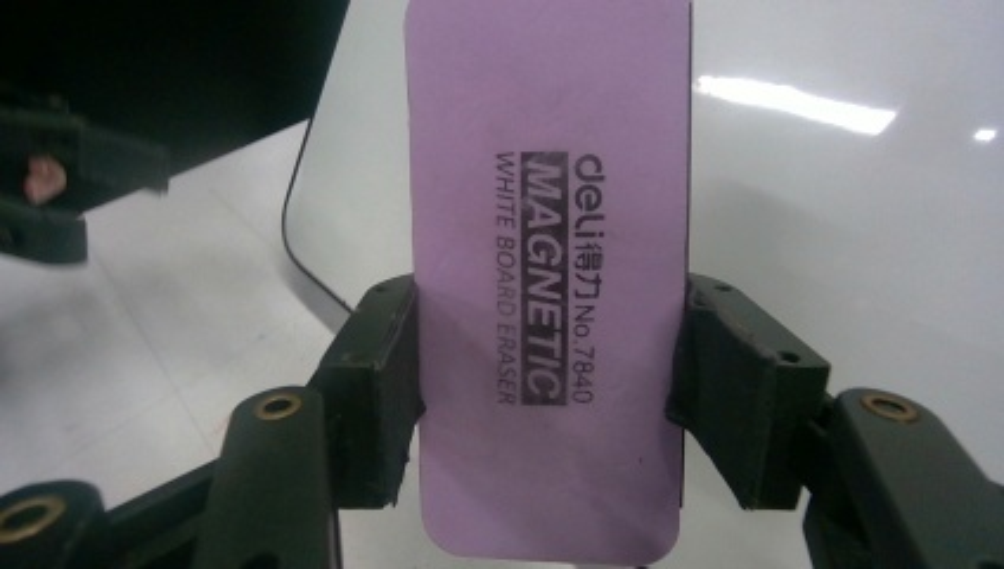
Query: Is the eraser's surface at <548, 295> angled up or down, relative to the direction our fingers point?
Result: up
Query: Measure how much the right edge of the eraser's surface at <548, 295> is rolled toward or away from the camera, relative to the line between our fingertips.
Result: toward by 7°
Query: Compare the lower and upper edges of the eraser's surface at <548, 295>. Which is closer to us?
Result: upper
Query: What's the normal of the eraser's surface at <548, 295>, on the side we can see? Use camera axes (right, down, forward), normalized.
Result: [-0.12, 0.13, -0.98]
